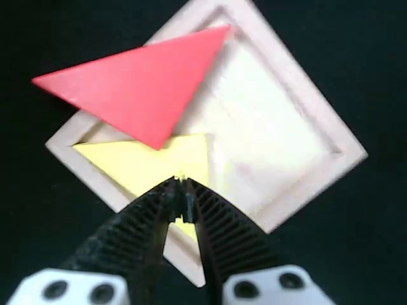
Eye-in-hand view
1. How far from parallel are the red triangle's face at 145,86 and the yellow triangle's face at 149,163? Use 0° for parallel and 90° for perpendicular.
4 degrees
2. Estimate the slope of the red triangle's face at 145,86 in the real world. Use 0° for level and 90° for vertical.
5 degrees
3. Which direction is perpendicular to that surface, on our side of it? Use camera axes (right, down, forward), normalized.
[0.14, 0.27, -0.95]
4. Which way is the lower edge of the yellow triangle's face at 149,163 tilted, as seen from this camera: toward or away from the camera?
away
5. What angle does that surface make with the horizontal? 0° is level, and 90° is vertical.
2 degrees
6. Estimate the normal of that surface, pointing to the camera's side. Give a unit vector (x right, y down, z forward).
[0.08, 0.24, -0.97]
